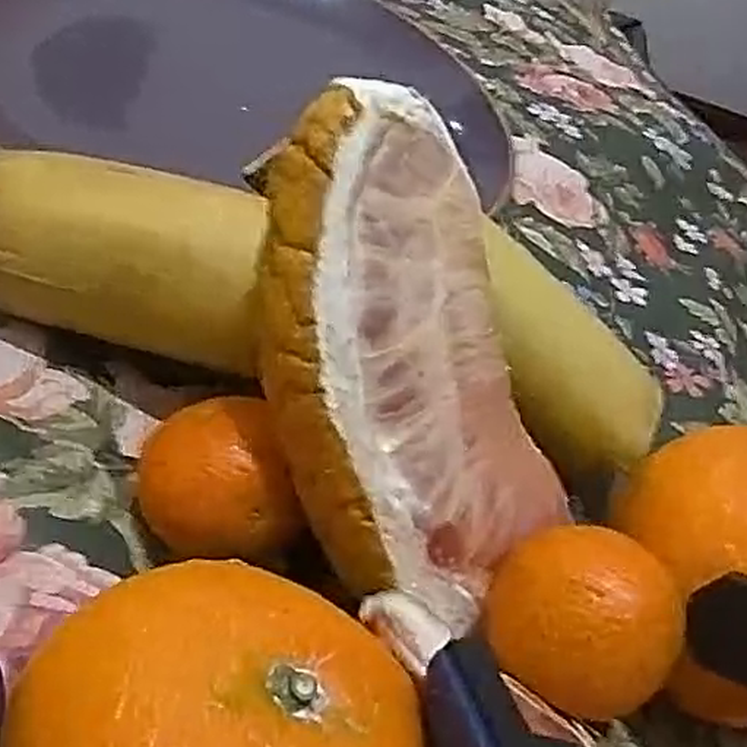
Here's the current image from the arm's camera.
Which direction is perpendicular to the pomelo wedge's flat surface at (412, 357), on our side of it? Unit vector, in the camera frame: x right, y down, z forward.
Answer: [0.73, -0.09, -0.68]
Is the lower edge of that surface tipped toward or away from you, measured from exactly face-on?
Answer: Toward
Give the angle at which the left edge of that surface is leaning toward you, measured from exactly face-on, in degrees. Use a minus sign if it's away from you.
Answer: 49
